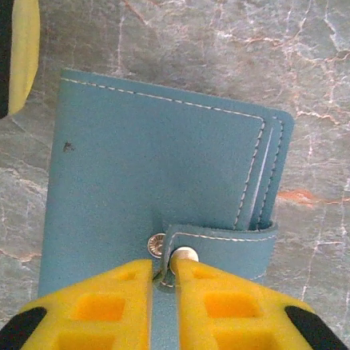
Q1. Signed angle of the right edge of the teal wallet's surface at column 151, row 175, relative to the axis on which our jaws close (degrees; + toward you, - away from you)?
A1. 5

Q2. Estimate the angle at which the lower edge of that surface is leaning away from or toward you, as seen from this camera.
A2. Away from me by 15 degrees.

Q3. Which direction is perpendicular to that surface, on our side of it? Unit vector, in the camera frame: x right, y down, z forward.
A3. (-0.05, 0.26, -0.96)

